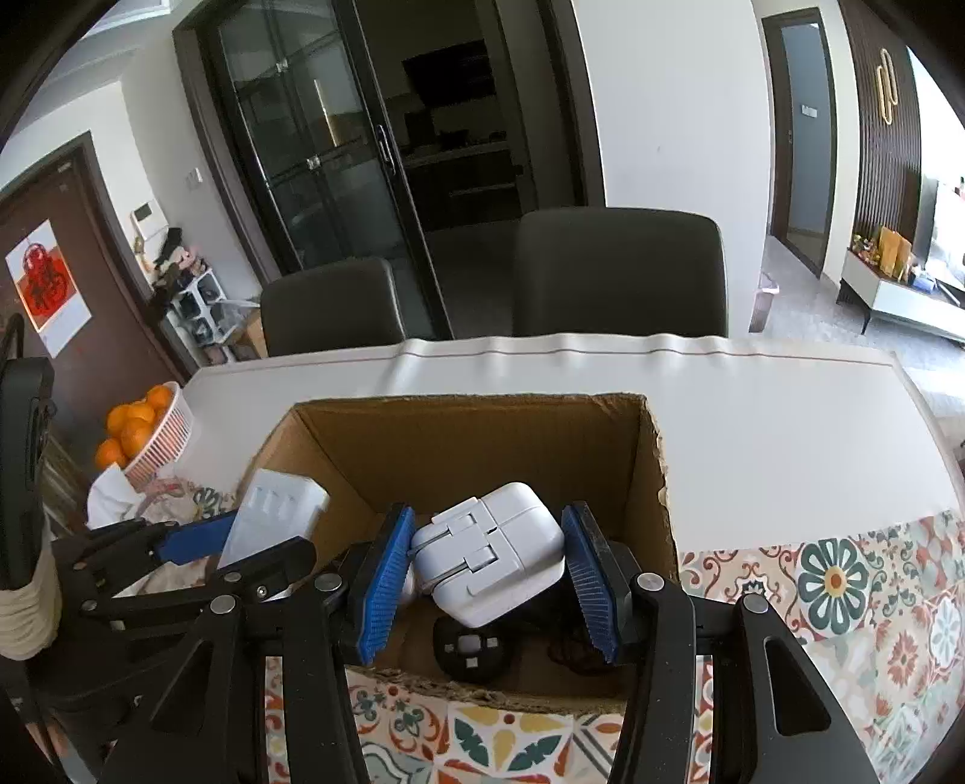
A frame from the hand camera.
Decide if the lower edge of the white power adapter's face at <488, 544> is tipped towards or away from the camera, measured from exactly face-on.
Towards.
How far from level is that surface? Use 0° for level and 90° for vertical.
8 degrees.
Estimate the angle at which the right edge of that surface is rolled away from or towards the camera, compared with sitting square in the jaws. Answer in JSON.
{"direction": "towards", "degrees": 8}
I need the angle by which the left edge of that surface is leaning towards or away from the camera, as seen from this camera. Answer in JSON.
{"direction": "away", "degrees": 8}
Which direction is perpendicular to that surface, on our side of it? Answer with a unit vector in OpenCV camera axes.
(-0.15, -0.65, -0.75)
